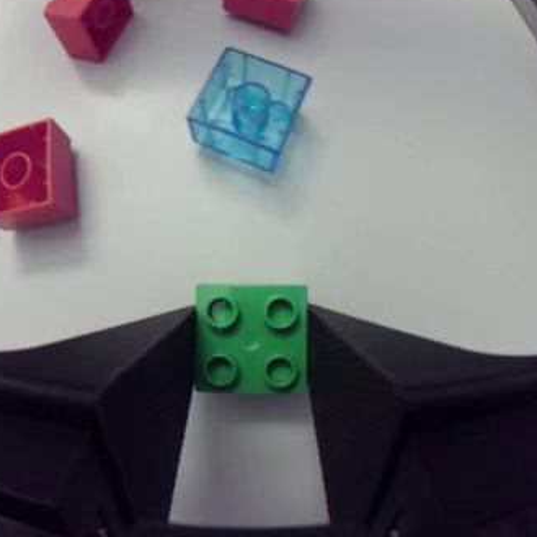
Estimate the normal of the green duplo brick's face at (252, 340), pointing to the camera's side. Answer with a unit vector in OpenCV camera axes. x=0.05, y=-0.01, z=-1.00
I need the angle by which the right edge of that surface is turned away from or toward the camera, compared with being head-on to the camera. 0 degrees.
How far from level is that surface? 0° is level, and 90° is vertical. 5 degrees.
